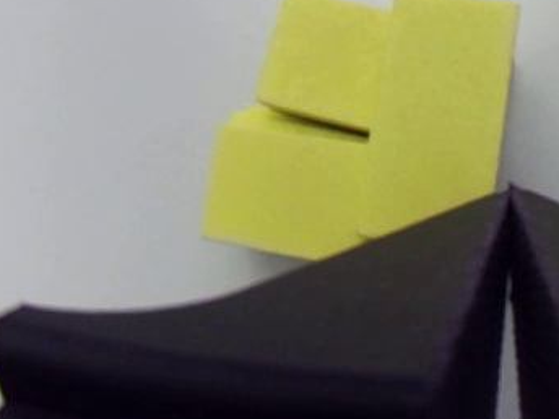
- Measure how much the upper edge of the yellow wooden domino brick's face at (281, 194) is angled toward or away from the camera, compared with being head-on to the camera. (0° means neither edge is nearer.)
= Away by 6 deg
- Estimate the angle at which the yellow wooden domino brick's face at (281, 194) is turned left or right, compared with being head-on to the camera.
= Left by 18 deg
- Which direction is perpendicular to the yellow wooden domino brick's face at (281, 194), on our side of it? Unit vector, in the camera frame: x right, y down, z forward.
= [-0.32, -0.08, -0.95]
